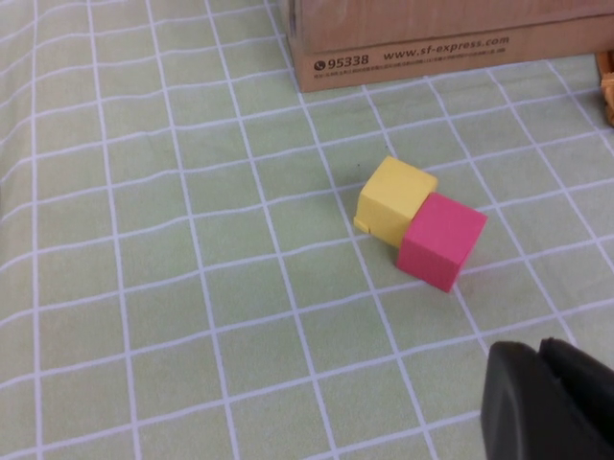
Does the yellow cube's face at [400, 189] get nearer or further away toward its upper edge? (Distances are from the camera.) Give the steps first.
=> Normal (right, down, forward): x=-0.03, y=-0.52, z=-0.85
Result: further away
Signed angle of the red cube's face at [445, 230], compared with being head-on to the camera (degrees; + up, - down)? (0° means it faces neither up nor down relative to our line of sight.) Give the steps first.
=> Normal (right, down, forward): x=0.00, y=-0.52, z=-0.85
Result: 32
